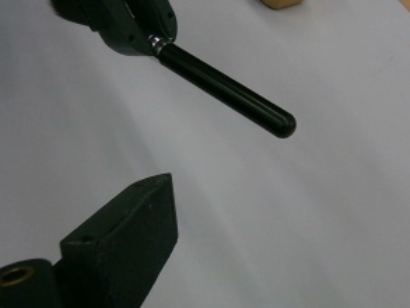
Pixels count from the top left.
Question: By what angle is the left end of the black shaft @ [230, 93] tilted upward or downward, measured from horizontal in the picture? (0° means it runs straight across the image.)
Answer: up by 32 degrees

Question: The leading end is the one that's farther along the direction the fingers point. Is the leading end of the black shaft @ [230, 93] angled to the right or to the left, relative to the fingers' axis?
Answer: left

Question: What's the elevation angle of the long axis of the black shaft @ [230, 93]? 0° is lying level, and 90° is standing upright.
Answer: 10 degrees

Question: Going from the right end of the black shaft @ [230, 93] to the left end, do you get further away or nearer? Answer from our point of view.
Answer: further away

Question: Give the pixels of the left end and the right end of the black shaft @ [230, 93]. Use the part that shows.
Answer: [160, 50] and [293, 132]

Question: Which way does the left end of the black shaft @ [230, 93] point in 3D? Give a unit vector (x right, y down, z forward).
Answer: (-0.73, -0.52, 0.44)

